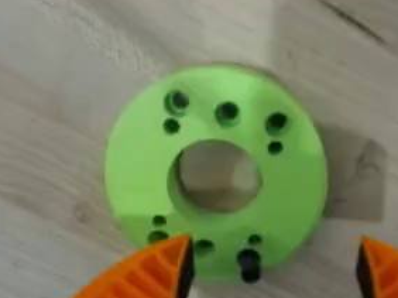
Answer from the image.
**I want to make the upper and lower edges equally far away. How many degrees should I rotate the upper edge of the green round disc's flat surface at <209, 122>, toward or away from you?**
Turn it away from me by 12°

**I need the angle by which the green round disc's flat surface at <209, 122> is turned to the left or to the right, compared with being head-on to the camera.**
To the left by 3°

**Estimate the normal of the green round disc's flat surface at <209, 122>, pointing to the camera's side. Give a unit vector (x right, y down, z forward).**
(-0.07, 0.25, -0.97)

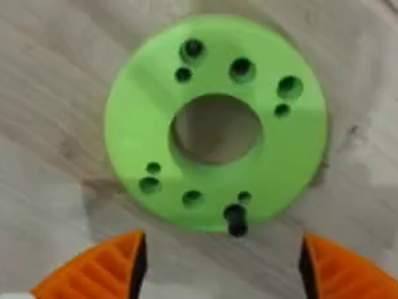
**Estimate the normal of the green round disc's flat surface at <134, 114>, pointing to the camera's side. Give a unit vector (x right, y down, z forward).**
(0.05, 0.43, -0.90)

